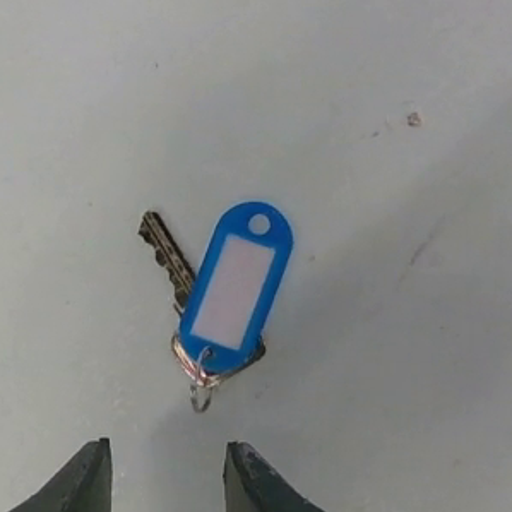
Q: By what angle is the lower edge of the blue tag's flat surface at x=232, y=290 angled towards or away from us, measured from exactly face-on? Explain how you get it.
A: Normal (right, down, forward): [0.00, -0.24, -0.97]
Result: Towards by 11°
